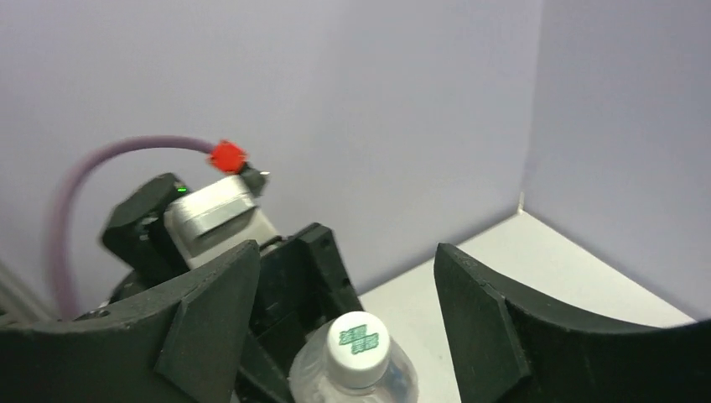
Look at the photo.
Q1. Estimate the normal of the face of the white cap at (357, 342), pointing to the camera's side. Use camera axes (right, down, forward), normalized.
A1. x=0.03, y=-0.64, z=-0.77

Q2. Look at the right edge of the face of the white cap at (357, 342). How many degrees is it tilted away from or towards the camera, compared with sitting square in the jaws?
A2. Away from the camera by 1°.

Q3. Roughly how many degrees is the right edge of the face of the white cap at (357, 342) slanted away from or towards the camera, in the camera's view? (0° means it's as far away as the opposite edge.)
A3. Away from the camera by 2°.

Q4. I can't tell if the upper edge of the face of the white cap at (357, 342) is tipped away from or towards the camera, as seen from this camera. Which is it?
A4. Away from the camera.

